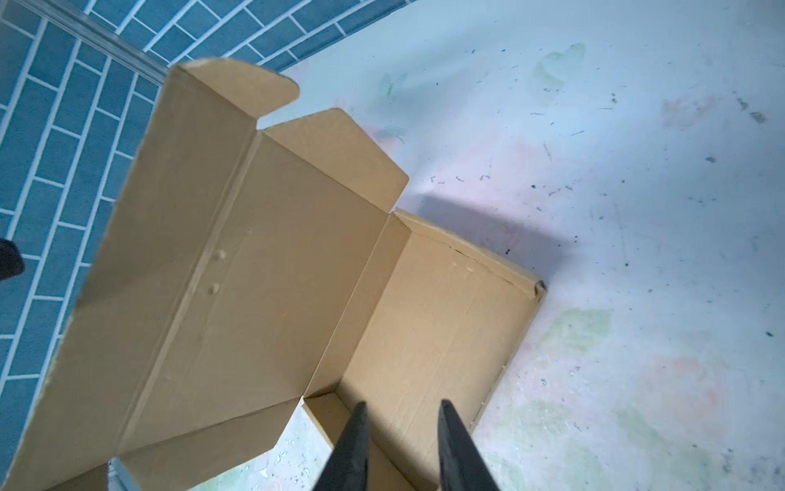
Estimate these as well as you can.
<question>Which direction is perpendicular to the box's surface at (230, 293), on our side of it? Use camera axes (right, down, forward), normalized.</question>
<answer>(0.71, 0.45, -0.55)</answer>
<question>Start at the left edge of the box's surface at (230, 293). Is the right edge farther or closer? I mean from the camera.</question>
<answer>farther</answer>
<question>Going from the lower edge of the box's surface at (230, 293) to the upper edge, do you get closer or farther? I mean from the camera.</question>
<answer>closer</answer>
